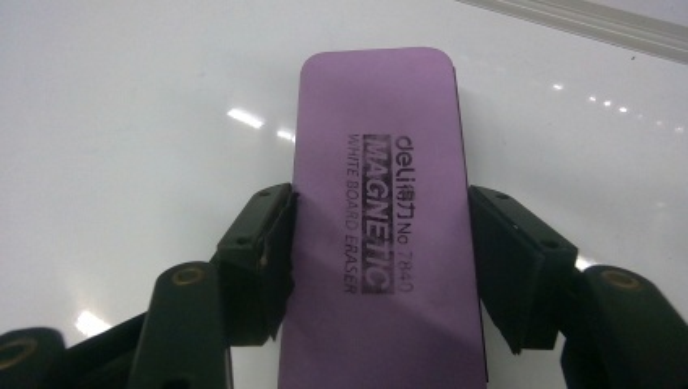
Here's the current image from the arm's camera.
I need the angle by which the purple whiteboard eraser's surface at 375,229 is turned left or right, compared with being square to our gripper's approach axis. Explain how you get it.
Normal (right, down, forward): x=-0.09, y=-0.28, z=-0.95
Fingers: x=-0.01, y=-0.31, z=0.95
Result: Left by 7 degrees.
